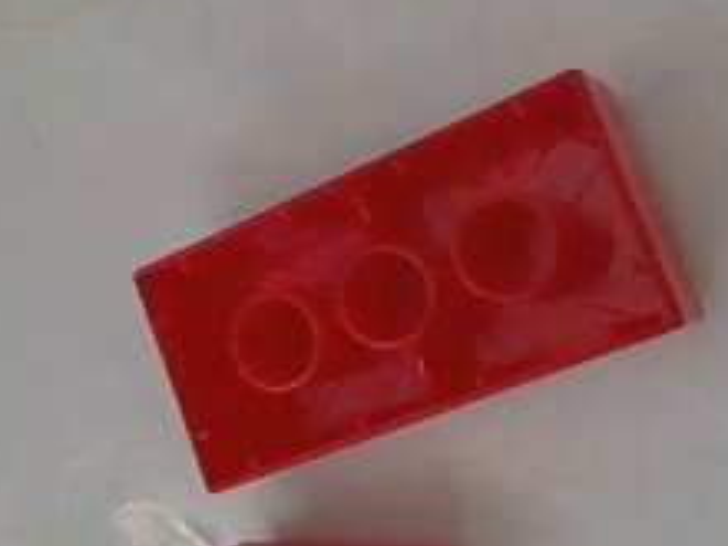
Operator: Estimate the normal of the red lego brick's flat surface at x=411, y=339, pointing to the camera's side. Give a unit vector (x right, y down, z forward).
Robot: [-0.37, -0.01, -0.93]
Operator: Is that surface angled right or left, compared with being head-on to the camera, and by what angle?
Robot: 20° left
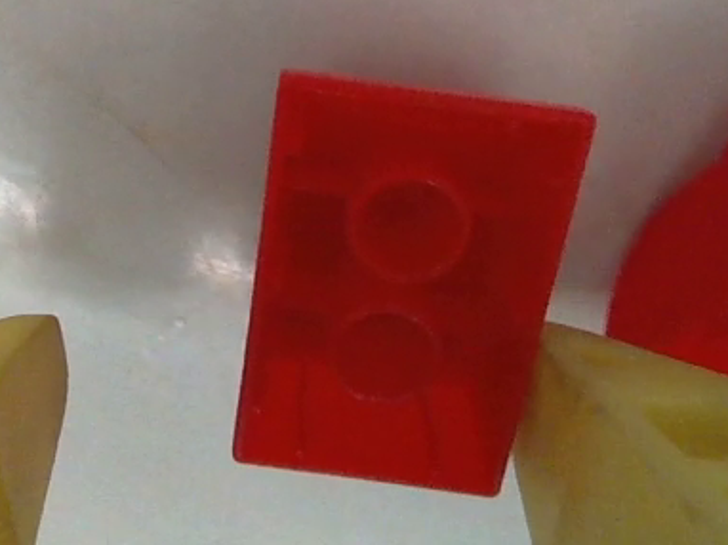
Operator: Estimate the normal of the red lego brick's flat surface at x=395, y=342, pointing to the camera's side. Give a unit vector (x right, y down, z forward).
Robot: [0.02, 0.48, -0.87]
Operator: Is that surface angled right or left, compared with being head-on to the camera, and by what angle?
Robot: 3° right
